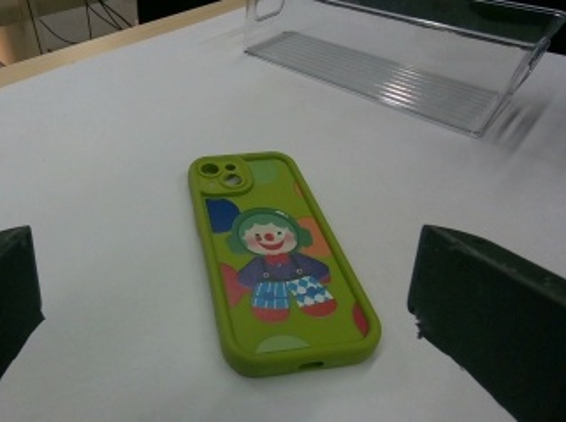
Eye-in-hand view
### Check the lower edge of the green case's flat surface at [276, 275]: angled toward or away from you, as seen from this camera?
toward

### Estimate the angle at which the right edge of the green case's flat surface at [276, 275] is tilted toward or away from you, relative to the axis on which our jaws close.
away by 1 degree

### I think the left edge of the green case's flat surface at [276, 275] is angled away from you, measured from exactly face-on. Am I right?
no

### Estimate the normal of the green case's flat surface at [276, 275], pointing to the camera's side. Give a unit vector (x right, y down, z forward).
x=0.19, y=-0.70, z=-0.69

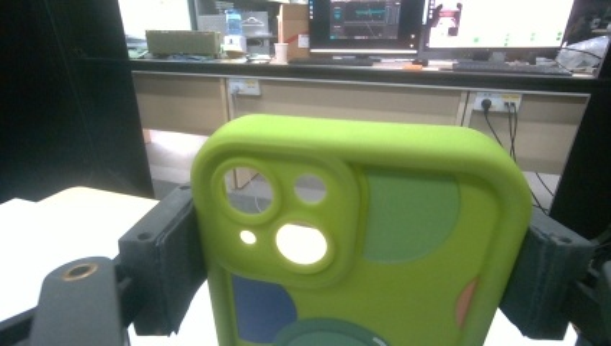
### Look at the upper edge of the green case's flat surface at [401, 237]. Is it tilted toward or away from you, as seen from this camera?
toward

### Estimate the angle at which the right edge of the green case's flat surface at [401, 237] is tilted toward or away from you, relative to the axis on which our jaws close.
toward by 9 degrees

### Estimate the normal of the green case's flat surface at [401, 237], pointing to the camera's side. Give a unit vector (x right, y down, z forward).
x=-0.15, y=0.33, z=-0.93

